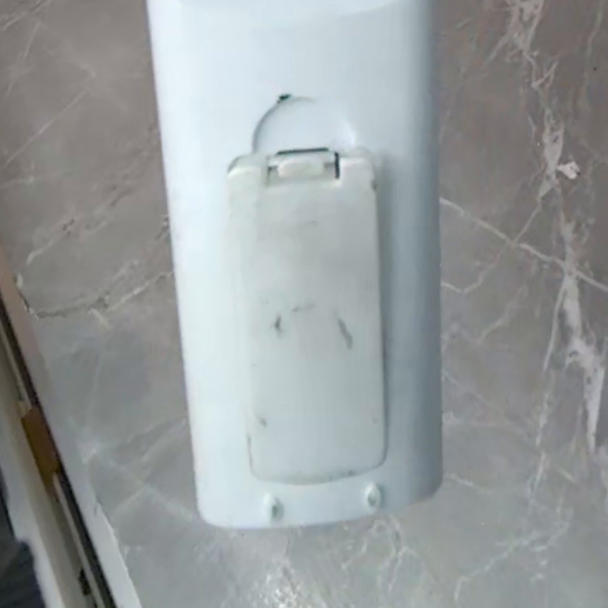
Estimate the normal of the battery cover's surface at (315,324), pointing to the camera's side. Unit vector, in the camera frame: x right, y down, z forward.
(-0.02, 0.49, -0.87)
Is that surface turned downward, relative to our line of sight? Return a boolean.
true
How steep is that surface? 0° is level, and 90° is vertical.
54 degrees
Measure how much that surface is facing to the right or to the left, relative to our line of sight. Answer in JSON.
{"direction": "left", "degrees": 1}
